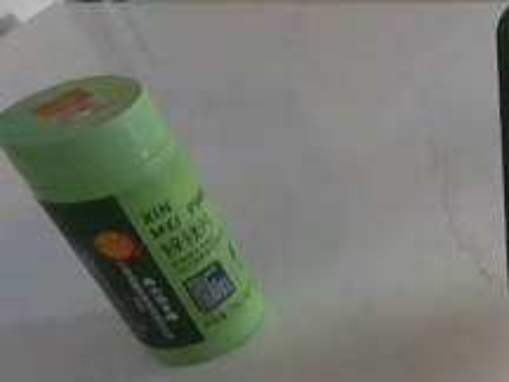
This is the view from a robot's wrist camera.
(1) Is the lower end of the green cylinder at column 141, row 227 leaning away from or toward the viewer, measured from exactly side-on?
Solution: away from the viewer
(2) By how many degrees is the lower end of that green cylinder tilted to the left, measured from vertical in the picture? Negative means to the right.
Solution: -32
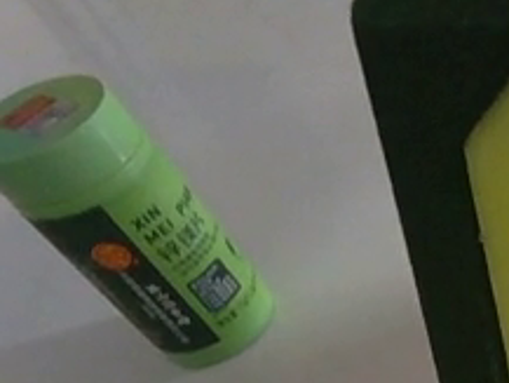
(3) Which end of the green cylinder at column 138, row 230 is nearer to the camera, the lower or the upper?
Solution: the upper end
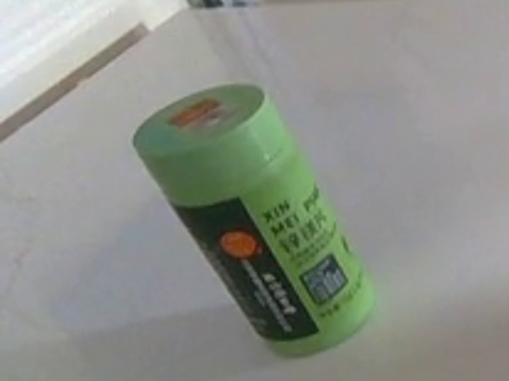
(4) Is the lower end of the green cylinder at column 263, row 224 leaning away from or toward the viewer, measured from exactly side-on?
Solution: away from the viewer
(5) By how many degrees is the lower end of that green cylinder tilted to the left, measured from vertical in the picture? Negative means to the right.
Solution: -31
